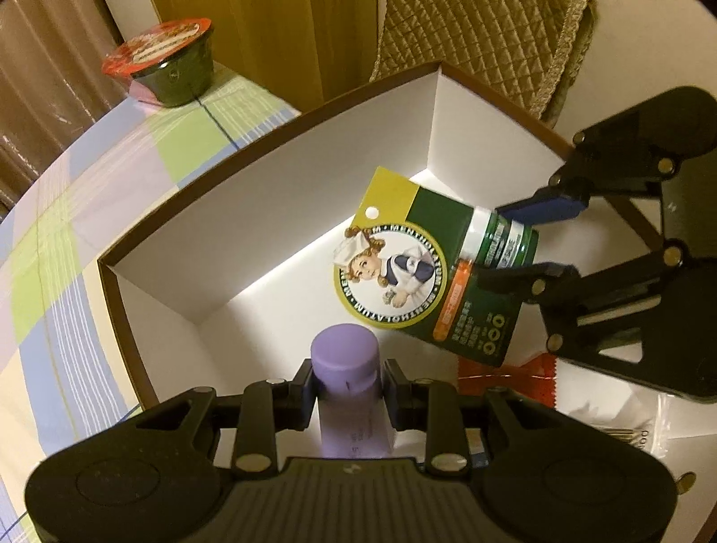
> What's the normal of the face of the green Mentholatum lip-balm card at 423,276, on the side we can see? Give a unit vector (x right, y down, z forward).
[-0.13, -0.26, -0.96]
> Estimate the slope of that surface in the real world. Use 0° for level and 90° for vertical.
10°
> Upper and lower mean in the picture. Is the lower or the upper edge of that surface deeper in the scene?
upper
